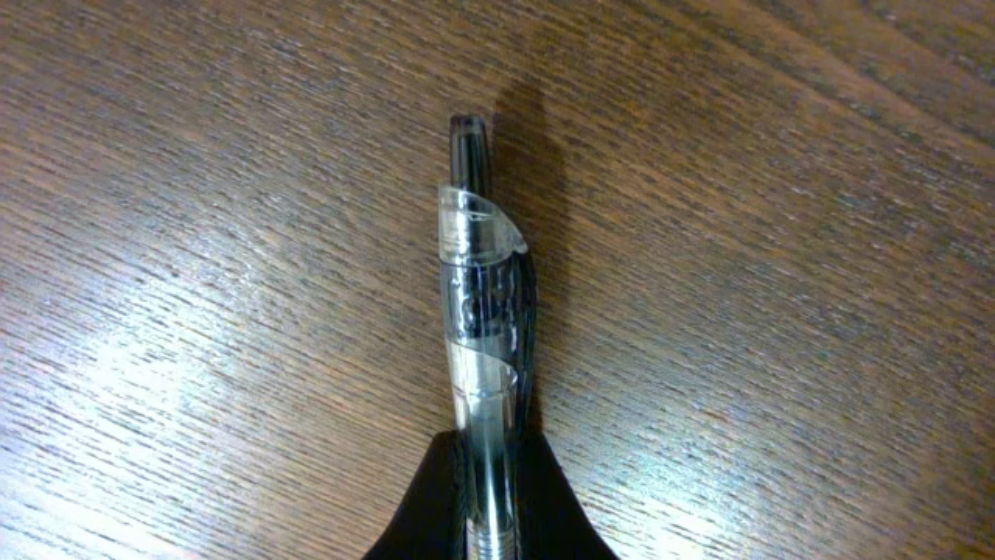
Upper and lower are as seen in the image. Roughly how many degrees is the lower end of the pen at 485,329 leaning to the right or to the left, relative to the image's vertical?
Right by 4°.
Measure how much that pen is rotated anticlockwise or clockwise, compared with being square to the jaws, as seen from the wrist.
Anticlockwise by 4°.
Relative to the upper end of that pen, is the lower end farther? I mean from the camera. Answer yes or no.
Yes.
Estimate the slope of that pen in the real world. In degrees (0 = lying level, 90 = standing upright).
7°.
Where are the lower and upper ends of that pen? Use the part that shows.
500,559 and 471,115
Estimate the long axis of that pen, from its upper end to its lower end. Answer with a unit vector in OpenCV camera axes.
[0.06, 0.97, 0.22]
